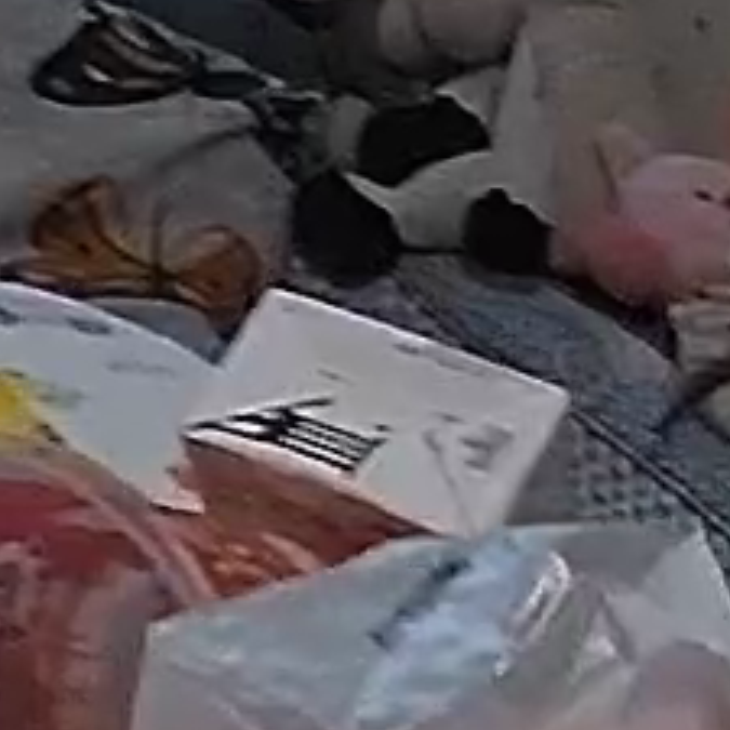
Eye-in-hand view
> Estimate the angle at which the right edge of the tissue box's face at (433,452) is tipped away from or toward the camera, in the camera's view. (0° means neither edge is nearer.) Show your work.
Normal (right, down, forward): x=-0.16, y=-0.71, z=-0.69
Result: toward by 9 deg
